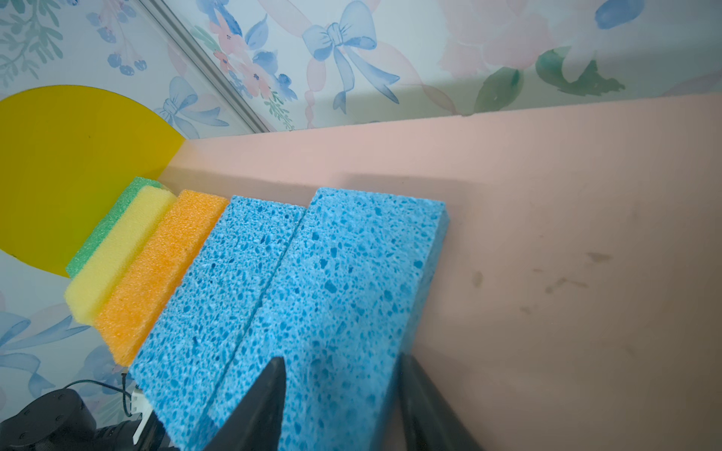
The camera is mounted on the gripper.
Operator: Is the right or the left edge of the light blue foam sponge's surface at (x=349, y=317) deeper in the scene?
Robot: left
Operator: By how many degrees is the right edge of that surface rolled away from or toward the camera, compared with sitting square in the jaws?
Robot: toward by 25°
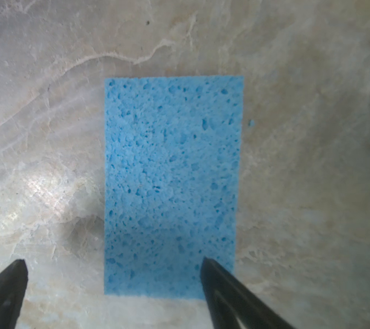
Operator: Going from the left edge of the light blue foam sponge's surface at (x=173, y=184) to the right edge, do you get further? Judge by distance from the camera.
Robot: yes
